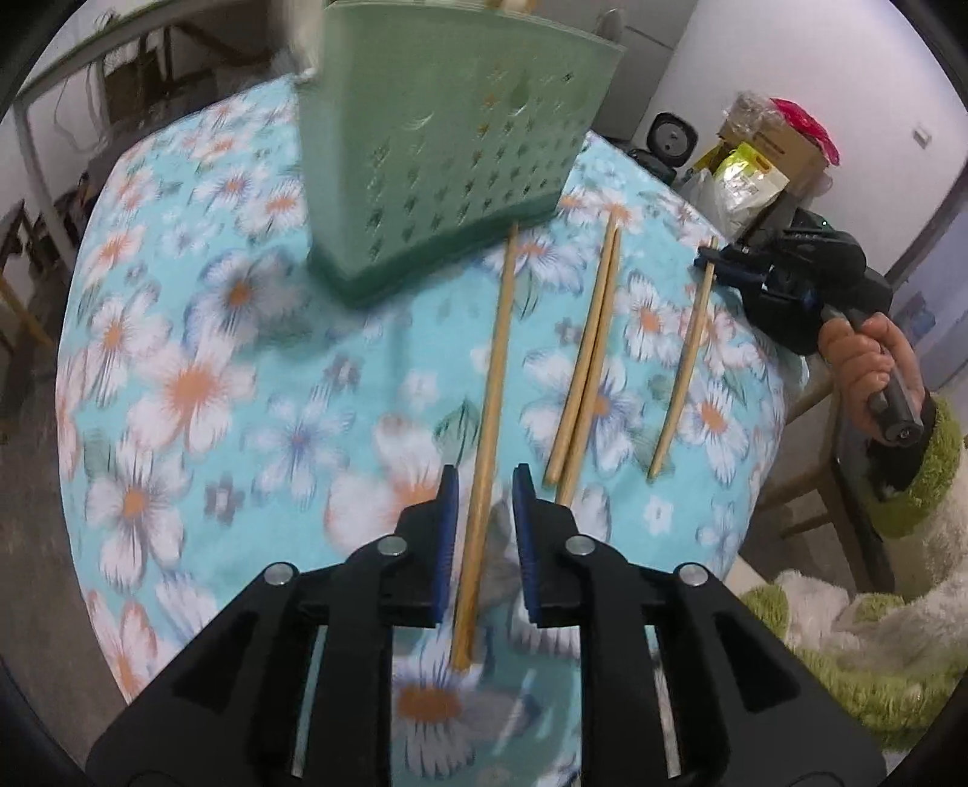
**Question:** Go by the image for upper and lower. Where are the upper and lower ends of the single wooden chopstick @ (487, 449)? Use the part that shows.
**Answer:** (514, 225) and (457, 670)

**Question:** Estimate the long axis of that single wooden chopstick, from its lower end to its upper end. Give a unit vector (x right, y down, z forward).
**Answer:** [0.12, -0.85, 0.51]

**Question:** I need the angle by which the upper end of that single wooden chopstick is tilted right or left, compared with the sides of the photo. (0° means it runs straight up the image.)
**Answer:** Right by 7 degrees

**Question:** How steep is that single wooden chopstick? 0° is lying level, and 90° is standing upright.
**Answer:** 0 degrees

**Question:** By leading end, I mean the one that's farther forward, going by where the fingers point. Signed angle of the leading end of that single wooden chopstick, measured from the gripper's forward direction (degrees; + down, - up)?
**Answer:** -42

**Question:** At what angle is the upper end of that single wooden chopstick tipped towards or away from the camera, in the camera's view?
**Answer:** Away from the camera by 33 degrees

